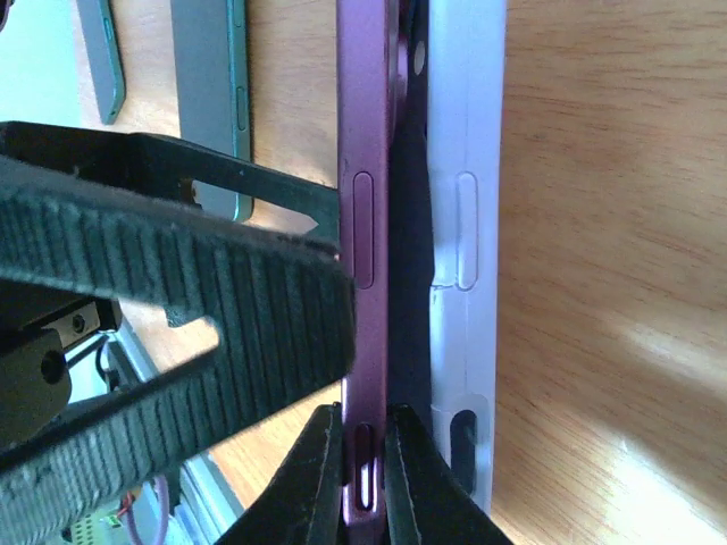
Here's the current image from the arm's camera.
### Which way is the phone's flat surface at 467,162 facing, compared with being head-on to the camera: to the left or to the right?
right

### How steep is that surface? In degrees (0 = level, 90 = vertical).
54°

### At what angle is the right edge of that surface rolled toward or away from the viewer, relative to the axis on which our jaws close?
5° away

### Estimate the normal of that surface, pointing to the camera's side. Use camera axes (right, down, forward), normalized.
[0.09, 0.18, -0.98]

